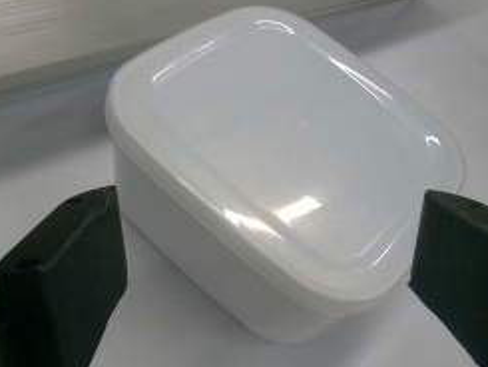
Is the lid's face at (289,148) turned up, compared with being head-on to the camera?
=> yes
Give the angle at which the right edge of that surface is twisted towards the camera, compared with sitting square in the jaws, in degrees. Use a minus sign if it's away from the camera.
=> -15
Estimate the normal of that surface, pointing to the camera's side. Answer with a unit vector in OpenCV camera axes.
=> [0.27, -0.56, -0.78]
